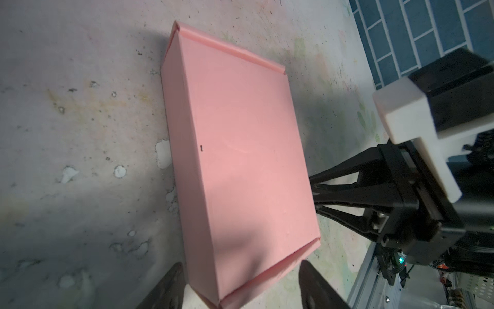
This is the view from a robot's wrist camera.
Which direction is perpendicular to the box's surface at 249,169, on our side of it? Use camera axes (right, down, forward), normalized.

x=0.62, y=-0.27, z=-0.73

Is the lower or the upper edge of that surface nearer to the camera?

The lower edge.

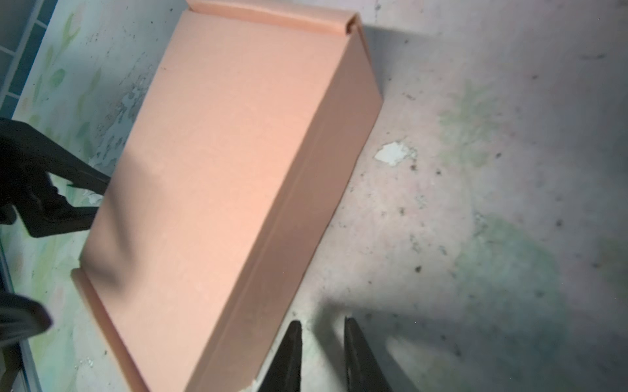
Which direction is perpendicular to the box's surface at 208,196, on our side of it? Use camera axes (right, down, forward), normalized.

x=-0.42, y=-0.20, z=-0.88

